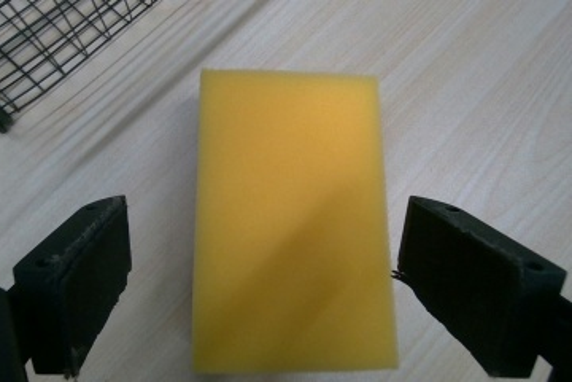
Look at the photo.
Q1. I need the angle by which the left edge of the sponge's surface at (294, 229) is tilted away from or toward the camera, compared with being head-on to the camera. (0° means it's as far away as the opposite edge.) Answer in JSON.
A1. {"direction": "toward", "degrees": 13}

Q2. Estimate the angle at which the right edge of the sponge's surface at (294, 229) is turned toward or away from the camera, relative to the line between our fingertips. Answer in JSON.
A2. {"direction": "away", "degrees": 3}

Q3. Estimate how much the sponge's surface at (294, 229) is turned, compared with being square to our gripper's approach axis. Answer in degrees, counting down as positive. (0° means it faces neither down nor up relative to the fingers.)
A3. -28

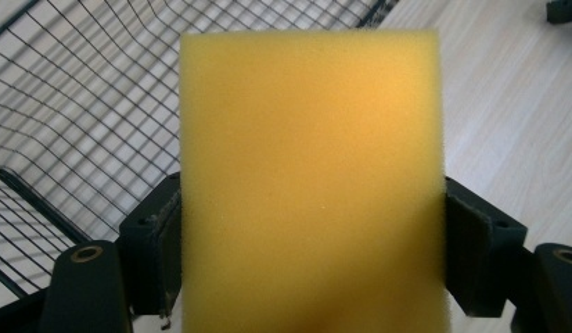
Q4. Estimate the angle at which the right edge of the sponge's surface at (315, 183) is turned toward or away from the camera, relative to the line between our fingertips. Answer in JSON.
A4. {"direction": "none", "degrees": 0}

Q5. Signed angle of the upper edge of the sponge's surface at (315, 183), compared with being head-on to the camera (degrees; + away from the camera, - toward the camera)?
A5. -3

